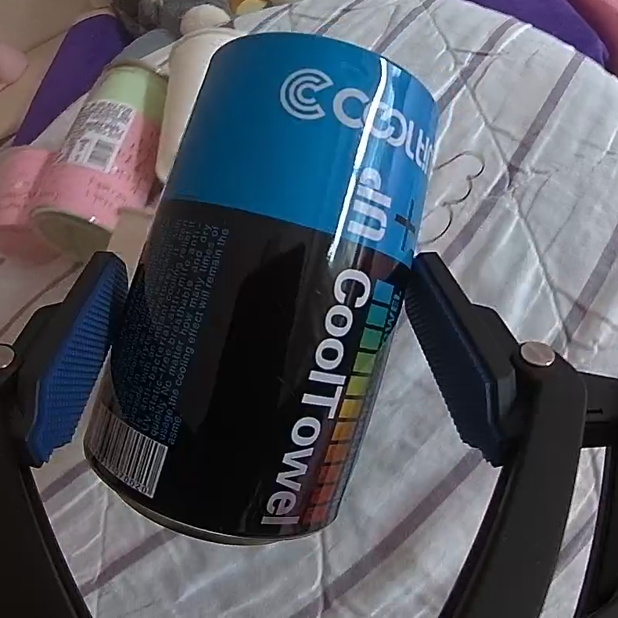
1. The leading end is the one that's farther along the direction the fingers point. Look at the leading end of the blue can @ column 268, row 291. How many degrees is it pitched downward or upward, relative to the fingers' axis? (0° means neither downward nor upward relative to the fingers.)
56 deg up
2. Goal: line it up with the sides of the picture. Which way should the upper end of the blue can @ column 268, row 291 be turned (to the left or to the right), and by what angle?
turn it 16 deg left
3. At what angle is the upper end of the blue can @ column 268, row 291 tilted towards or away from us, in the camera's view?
1 deg away
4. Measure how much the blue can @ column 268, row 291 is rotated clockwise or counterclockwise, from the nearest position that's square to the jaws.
19 deg CW
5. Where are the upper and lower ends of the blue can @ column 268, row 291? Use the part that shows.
column 336, row 39 and column 192, row 534
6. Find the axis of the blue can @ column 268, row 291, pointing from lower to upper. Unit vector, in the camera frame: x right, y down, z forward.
x=0.26, y=-0.97, z=0.00
